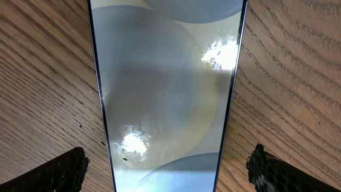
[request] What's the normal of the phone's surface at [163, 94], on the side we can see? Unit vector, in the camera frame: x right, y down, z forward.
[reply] x=0.01, y=0.37, z=-0.93
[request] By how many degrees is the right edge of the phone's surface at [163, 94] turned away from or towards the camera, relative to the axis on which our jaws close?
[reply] Away from the camera by 1°
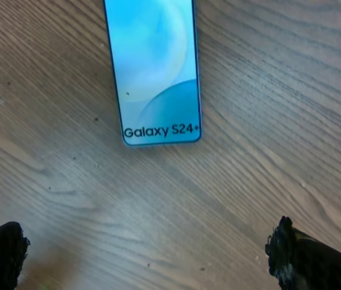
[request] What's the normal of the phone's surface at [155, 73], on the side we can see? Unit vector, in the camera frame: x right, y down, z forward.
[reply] x=-0.06, y=0.31, z=-0.95
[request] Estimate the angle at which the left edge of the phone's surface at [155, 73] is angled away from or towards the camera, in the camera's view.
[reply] Away from the camera by 6°
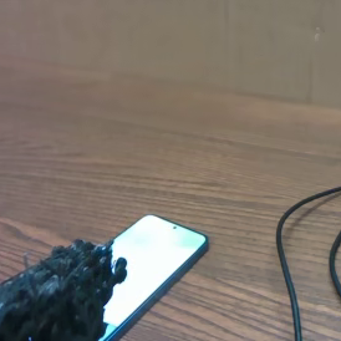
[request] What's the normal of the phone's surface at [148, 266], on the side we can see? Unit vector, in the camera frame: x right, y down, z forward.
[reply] x=-0.13, y=-0.84, z=-0.53
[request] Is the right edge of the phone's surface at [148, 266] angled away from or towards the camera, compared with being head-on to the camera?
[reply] Towards the camera
